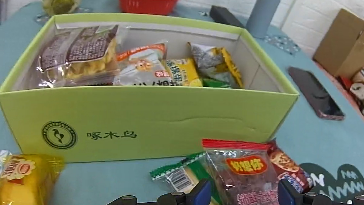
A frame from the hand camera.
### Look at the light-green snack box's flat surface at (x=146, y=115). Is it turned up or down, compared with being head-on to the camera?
down

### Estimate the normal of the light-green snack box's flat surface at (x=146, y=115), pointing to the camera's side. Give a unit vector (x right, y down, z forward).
[0.17, 0.66, -0.73]

